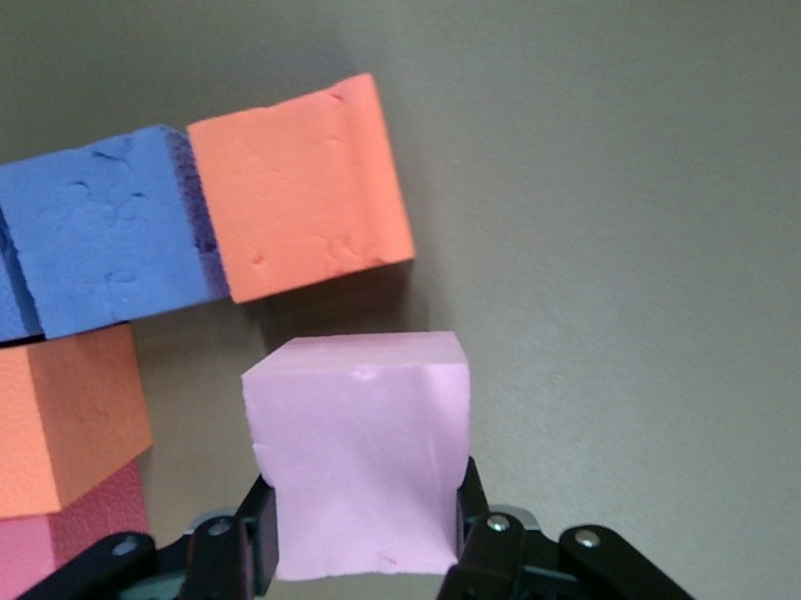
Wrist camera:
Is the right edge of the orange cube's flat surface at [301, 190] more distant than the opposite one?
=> No
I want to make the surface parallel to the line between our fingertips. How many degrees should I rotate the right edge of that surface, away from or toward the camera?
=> Turn it 4 deg away from the camera
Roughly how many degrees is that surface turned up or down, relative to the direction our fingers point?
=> 1 deg up
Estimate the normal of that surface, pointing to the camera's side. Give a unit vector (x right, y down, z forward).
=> (-0.07, 0.10, -0.99)
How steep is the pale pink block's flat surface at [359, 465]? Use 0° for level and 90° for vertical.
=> 5 deg
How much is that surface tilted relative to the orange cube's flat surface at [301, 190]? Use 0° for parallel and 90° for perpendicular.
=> 7 deg
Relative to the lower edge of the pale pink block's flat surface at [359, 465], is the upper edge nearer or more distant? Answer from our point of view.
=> Nearer
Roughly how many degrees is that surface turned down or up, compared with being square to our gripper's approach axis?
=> 3 deg down
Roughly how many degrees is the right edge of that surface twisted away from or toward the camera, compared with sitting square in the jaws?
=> 1 deg away
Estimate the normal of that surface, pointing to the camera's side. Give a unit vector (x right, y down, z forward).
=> (0.02, 0.17, -0.99)
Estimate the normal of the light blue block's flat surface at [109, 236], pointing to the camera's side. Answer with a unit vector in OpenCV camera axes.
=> (-0.05, 0.12, -0.99)
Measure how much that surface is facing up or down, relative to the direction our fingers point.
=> 0 deg
